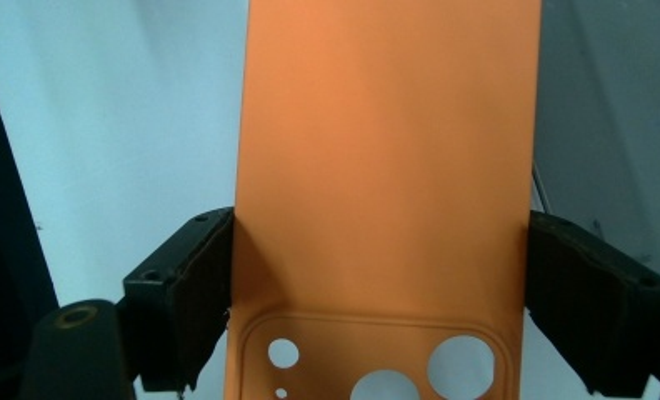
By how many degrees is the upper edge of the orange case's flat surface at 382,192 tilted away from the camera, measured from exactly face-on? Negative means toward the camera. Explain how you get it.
Normal (right, down, forward): x=-0.04, y=0.00, z=-1.00
Result: 1
